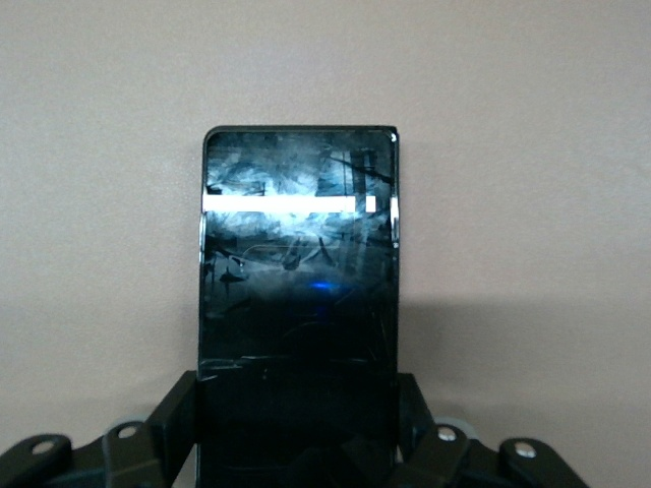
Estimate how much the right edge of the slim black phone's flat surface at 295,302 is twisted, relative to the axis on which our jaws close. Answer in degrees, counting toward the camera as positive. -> 1
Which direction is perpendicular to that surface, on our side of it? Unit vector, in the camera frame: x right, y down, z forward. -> x=-0.02, y=-0.04, z=-1.00
